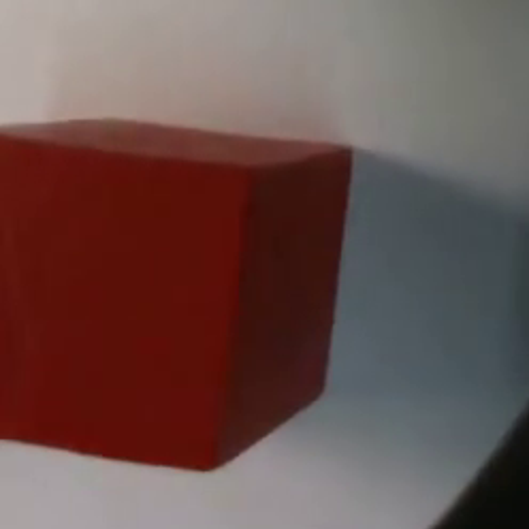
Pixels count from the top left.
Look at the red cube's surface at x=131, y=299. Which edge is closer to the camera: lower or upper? The upper edge
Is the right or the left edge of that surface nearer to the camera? The right edge
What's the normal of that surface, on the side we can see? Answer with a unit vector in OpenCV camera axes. x=-0.37, y=0.11, z=-0.92
